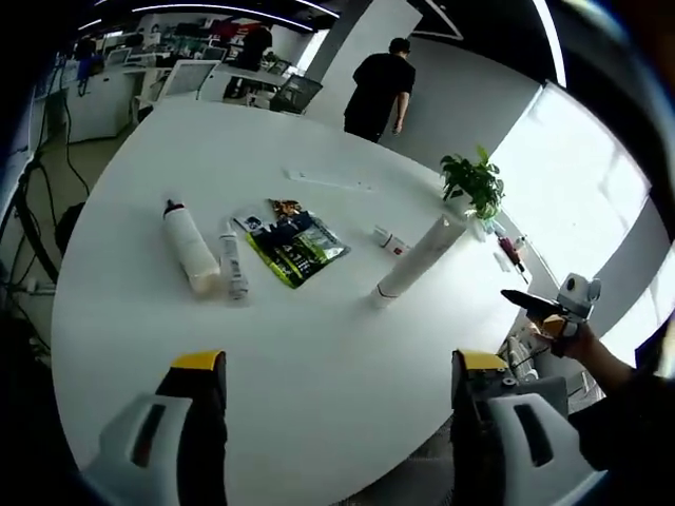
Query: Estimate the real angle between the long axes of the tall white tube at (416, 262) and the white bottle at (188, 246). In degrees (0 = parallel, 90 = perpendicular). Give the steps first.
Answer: Ends: lower (374, 303); upper (456, 219)
Axis, upper to lower (right, down, forward): x=-0.44, y=0.65, z=0.62
Other ends: upper (169, 199); lower (212, 290)
Other axis, lower to upper: x=-0.66, y=-0.72, z=0.22
Result: 88°
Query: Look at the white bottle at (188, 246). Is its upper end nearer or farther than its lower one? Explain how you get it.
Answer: Ends: upper (169, 199); lower (212, 290)
Axis, lower to upper (right, down, forward): x=-0.66, y=-0.72, z=0.22
Result: farther
